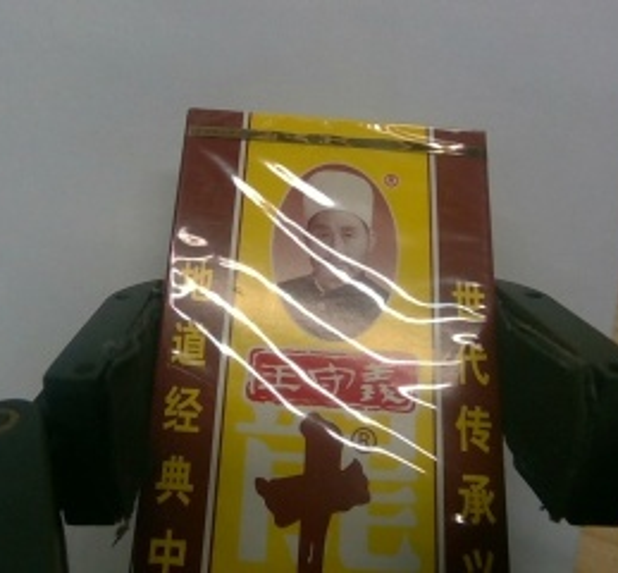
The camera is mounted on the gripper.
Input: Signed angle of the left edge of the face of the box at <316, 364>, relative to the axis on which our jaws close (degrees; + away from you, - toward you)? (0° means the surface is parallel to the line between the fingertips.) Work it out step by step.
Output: Normal (right, down, forward): [0.08, -0.23, -0.97]
Line between the fingertips: [1.00, 0.01, 0.07]
Result: -1
